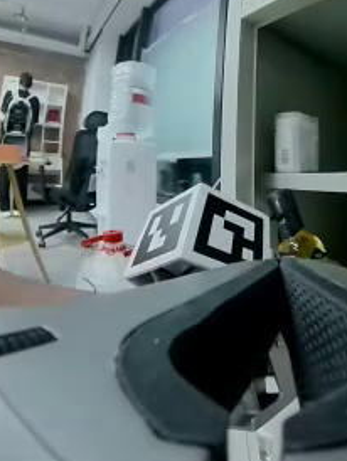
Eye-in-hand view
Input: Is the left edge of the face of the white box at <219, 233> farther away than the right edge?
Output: no
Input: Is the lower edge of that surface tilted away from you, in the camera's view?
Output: no
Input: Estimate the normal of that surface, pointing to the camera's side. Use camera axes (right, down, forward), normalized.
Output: [0.36, -0.45, -0.82]
